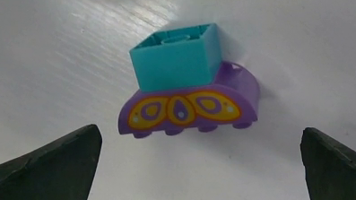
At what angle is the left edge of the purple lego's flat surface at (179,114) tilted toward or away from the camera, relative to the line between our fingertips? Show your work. Normal (right, down, forward): [-0.19, 0.44, -0.88]
Line between the fingertips: [0.99, 0.00, -0.11]
Result: 6° away from the camera
